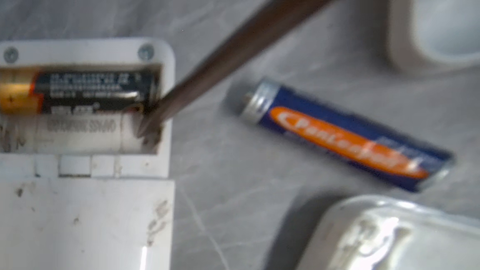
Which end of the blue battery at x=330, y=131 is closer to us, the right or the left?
The left end.
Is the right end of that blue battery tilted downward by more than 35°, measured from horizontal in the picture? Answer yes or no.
No.
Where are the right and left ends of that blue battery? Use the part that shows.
x=438, y=181 and x=247, y=92
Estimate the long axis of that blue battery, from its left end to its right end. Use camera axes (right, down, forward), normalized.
[0.86, 0.50, 0.10]
